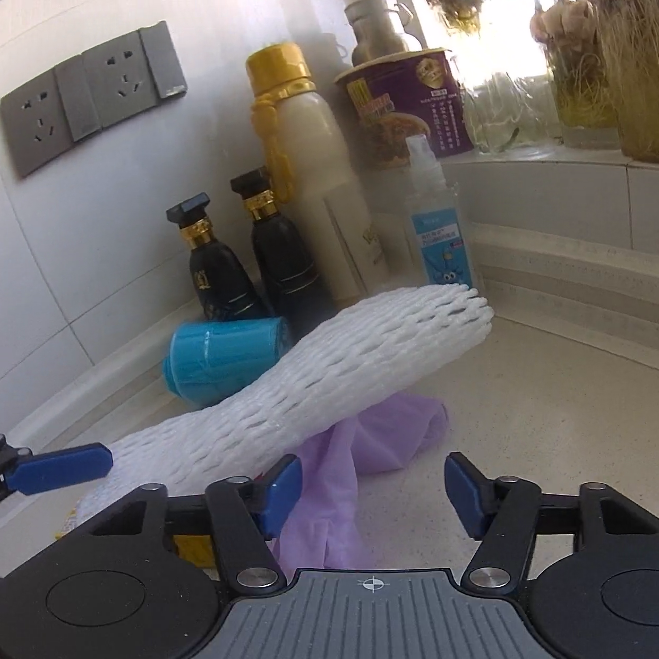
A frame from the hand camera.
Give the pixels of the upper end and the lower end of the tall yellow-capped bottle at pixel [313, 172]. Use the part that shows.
[260, 49] and [365, 298]
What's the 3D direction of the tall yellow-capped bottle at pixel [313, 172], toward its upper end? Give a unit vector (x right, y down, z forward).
[-0.40, -0.87, -0.30]
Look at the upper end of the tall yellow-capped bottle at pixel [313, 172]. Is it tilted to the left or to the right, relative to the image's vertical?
Left
